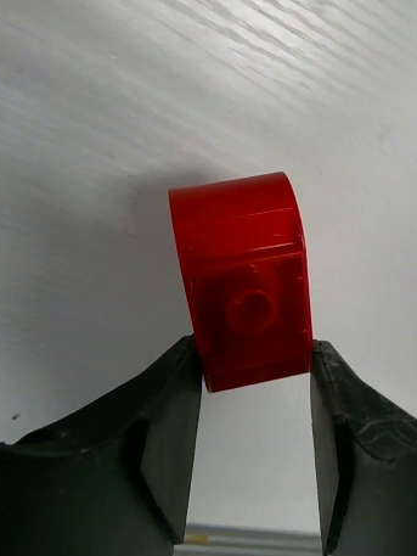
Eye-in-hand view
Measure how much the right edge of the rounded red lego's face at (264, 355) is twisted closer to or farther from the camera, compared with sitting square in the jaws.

Farther by 12°.

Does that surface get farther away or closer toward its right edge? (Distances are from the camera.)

Farther away.

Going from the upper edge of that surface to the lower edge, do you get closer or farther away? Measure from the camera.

Farther away.

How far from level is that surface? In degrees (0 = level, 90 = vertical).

6°.

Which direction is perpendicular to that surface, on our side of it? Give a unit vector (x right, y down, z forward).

(0.08, 0.40, -0.91)

